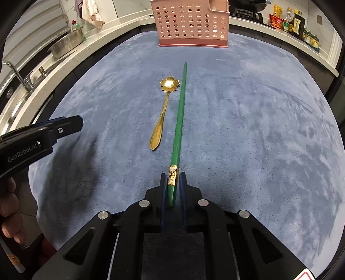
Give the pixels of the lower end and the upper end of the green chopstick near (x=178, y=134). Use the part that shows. (x=169, y=207) and (x=185, y=62)
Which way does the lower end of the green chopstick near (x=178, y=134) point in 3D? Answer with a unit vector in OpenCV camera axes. [-0.12, 0.86, -0.50]
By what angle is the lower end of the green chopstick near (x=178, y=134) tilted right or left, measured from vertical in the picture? Left by 6 deg.
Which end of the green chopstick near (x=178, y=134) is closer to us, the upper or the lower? The lower end.
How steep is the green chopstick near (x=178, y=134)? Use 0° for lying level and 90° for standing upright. 1 deg.
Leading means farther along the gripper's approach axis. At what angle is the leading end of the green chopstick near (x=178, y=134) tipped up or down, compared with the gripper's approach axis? Up by 47 deg.
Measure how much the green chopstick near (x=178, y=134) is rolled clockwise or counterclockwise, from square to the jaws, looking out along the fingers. Clockwise by 9 deg.
